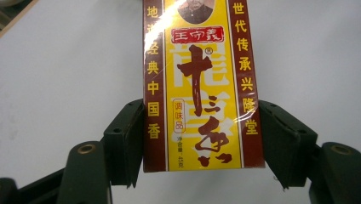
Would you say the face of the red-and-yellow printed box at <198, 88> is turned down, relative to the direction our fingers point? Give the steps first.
Normal (right, down, forward): (-0.02, -0.19, -0.98)
Fingers: (0.00, -0.30, 0.95)
Result: No.

